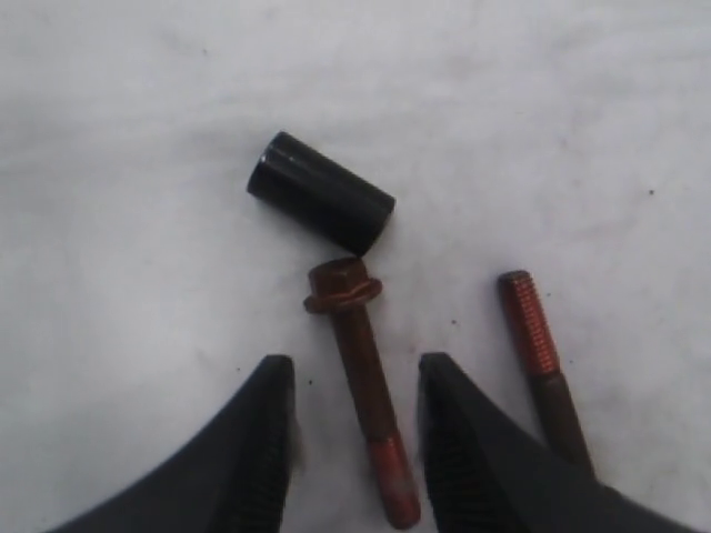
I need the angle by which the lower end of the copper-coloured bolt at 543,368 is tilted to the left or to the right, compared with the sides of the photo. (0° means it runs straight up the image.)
right by 18 degrees

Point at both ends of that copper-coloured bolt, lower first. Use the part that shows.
578,477 and 512,271

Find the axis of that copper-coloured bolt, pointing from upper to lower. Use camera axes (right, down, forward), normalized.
[0.31, 0.95, 0.06]

